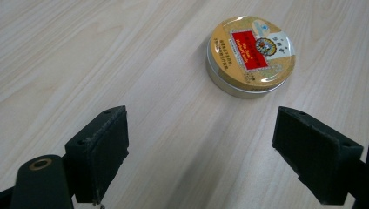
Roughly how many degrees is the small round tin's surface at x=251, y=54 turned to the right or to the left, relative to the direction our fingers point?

to the right by 5 deg

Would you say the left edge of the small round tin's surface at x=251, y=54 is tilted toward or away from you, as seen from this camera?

toward me

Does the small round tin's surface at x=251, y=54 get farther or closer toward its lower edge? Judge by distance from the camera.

closer

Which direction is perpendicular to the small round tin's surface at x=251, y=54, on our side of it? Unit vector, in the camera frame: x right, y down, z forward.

(0.07, -0.38, -0.92)

